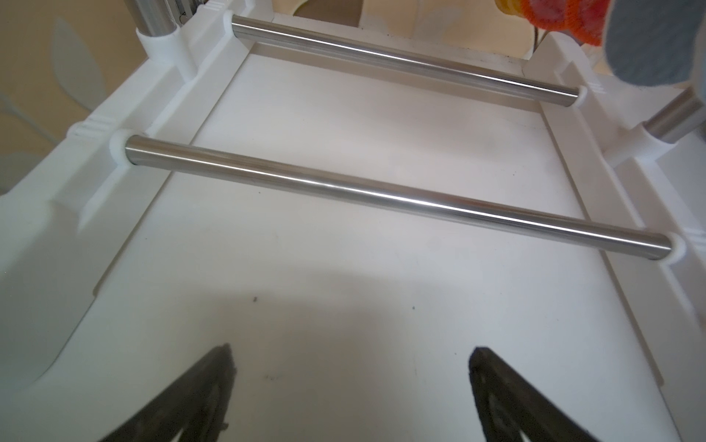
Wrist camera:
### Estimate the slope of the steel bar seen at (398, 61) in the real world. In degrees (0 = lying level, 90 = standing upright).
1 deg

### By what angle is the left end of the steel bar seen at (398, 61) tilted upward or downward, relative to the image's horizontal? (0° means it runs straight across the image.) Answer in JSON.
{"direction": "up", "degrees": 12}

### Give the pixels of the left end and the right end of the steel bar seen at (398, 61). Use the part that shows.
(232, 24) and (575, 100)

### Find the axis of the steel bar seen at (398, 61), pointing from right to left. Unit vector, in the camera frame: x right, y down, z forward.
[-0.98, -0.18, -0.04]

